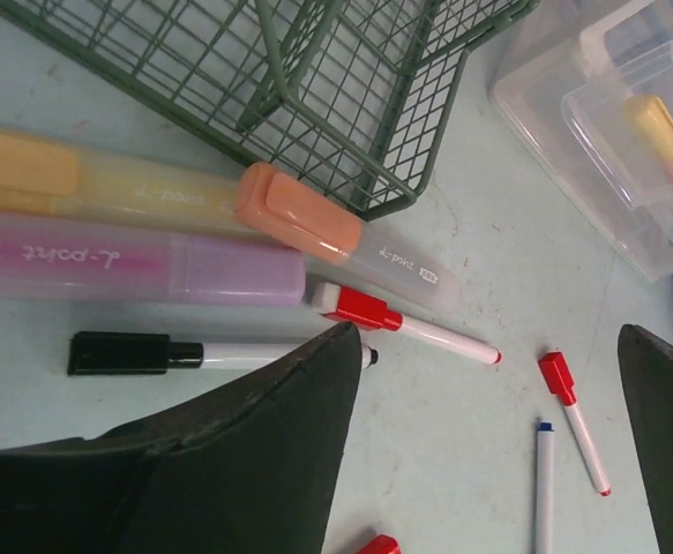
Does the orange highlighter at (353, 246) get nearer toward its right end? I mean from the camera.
no
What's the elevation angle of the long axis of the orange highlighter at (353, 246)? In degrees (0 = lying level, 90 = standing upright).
11 degrees
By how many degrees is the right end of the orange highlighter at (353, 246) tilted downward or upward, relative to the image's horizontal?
downward by 28 degrees
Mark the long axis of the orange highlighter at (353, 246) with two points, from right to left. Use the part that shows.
(456, 300) and (237, 185)
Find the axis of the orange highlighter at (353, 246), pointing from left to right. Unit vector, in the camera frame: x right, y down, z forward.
[0.73, 0.34, 0.60]
